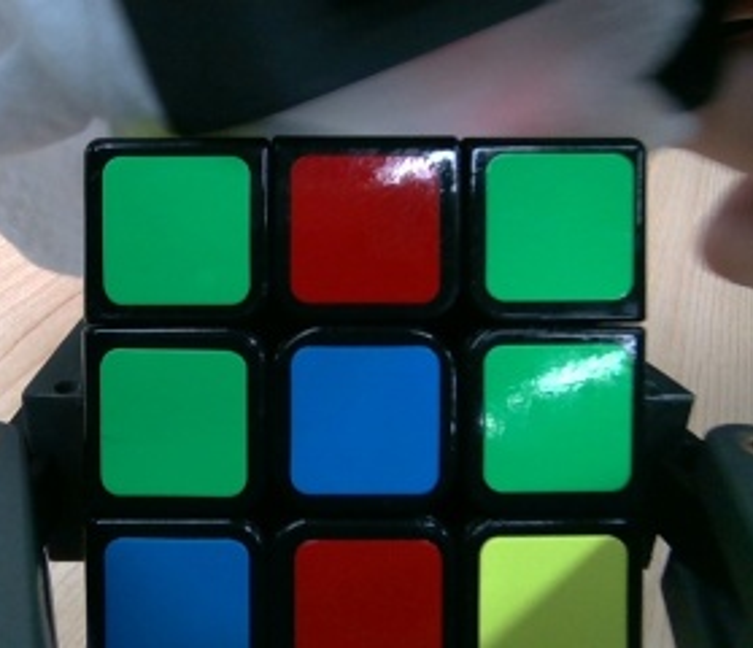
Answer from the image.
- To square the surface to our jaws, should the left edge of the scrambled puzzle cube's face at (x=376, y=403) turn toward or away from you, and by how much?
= turn it toward me by 2 degrees
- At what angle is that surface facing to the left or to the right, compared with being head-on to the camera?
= to the right by 9 degrees
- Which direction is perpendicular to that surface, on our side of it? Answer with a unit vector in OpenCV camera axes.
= x=0.16, y=0.07, z=-0.99
